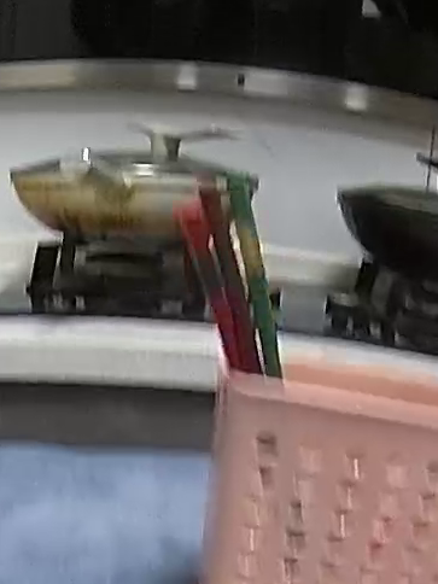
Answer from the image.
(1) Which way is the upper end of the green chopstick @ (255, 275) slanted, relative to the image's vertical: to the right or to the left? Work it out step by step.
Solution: Ends: upper (233, 173); lower (274, 378)
Result: To the left.
